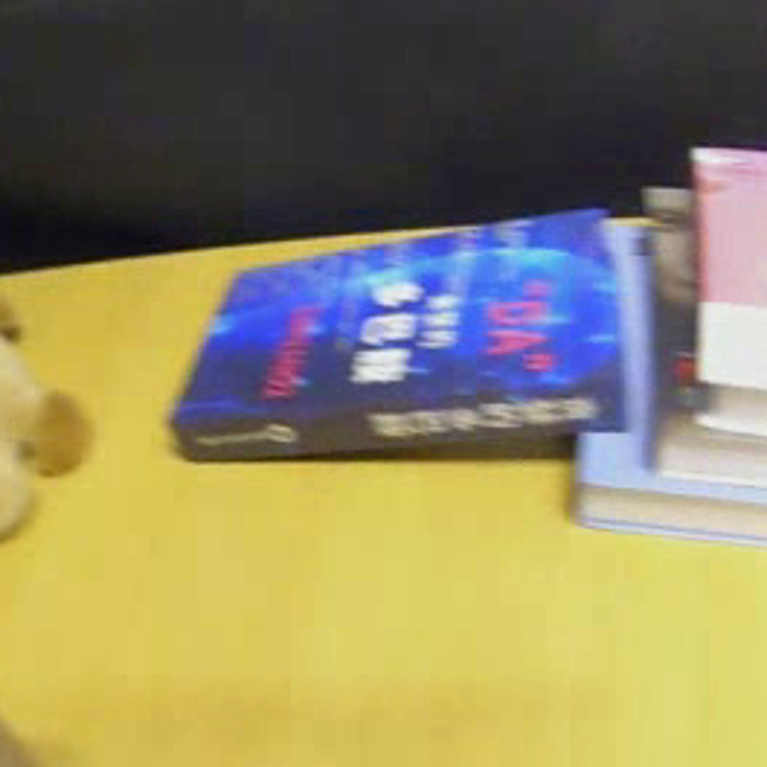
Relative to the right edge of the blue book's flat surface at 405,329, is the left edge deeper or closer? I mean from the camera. Deeper.
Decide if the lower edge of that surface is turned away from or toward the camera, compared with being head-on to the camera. Toward the camera.
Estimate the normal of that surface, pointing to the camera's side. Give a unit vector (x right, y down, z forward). x=-0.30, y=-0.75, z=-0.59
